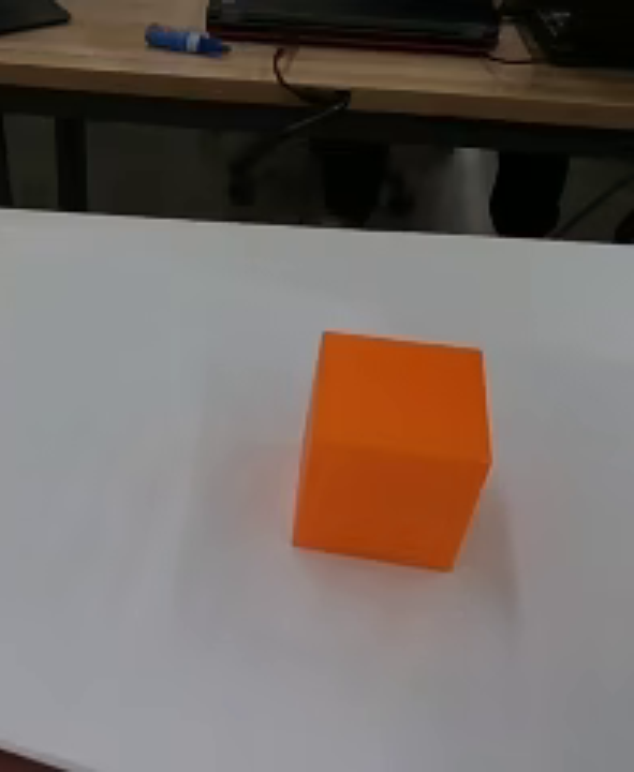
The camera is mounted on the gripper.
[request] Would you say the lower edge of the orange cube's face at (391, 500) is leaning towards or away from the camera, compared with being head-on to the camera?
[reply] away
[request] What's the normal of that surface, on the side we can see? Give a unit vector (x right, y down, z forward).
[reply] (-0.04, 0.64, -0.77)
